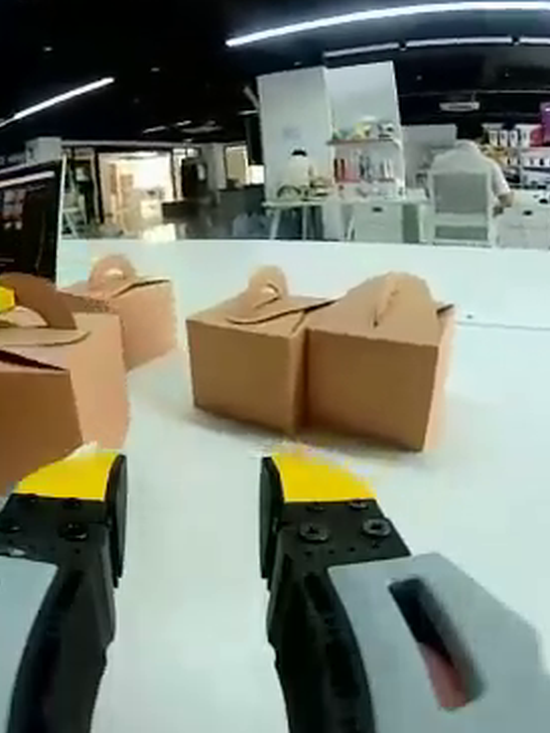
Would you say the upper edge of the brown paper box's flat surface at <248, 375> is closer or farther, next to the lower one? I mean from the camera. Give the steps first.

Normal (right, down, forward): x=-0.49, y=0.39, z=-0.78
Result: Closer

